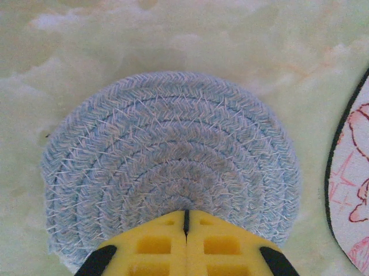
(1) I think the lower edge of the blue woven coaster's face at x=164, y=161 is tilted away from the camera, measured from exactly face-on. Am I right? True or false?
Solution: true
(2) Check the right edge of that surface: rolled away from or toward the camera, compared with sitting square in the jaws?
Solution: away
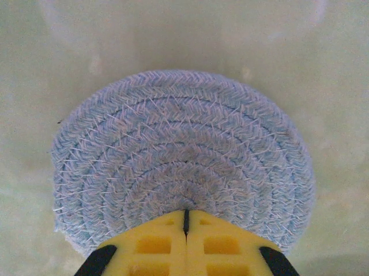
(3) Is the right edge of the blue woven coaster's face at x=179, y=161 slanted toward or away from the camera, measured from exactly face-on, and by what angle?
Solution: 0 degrees
